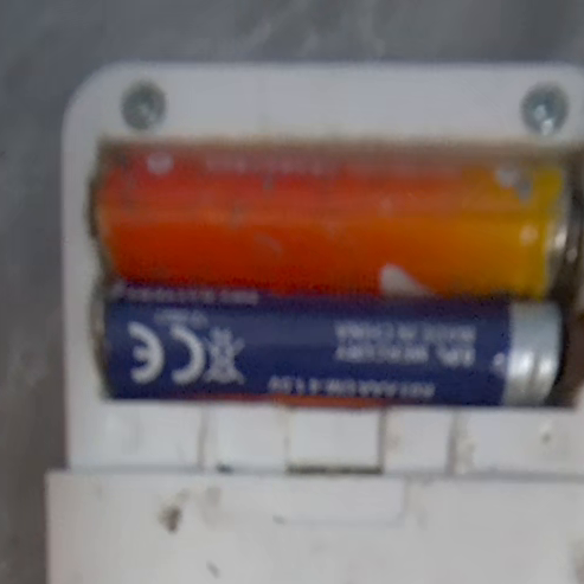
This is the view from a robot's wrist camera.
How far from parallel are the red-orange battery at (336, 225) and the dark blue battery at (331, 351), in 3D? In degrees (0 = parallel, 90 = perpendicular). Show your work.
Ends: right (579, 241); left (91, 210)
Axis, left to right (right, down, forward): [0.99, 0.05, -0.09]
Other ends: right (560, 355); left (101, 346)
Other axis, left to right: [1.00, 0.01, -0.08]
Result: 2°
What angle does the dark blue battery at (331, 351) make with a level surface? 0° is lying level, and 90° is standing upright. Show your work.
Ends: left (101, 346); right (560, 355)
Axis, right to left (right, down, forward): [-1.00, -0.01, 0.08]
Up: [-0.14, -0.29, -0.94]
Result: 4°
